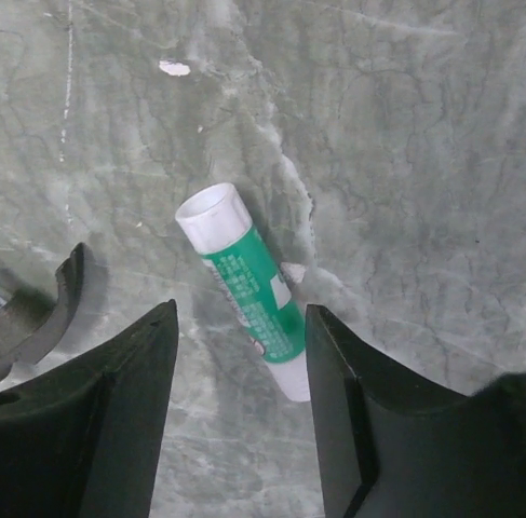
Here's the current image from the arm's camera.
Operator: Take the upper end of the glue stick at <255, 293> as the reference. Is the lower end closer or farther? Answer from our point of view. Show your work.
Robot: Ends: lower <309, 400>; upper <203, 189>
Axis, upper to lower (right, down, forward): (0.38, 0.81, 0.45)
Result: farther
